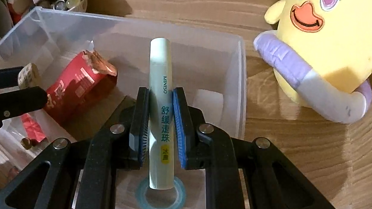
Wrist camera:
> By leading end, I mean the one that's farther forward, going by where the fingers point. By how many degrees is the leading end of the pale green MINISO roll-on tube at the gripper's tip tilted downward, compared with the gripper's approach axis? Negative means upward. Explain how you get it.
Ends: upper (159, 37); lower (162, 189)
Axis, lower to upper (right, down, forward): [-0.06, -0.97, 0.22]
Fingers: [-0.14, -0.53, 0.83]
Result: -45
